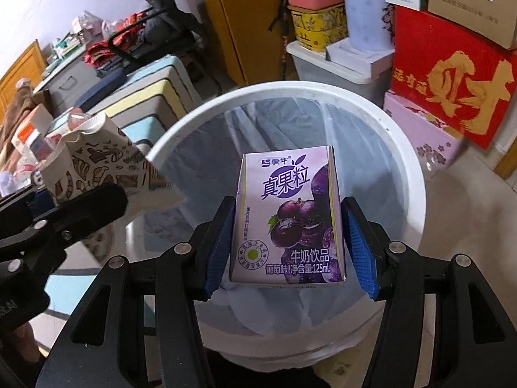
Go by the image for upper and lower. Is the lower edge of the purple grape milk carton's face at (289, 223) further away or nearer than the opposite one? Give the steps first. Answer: Normal (right, down, forward): (-0.28, -0.45, -0.85)
Result: Nearer
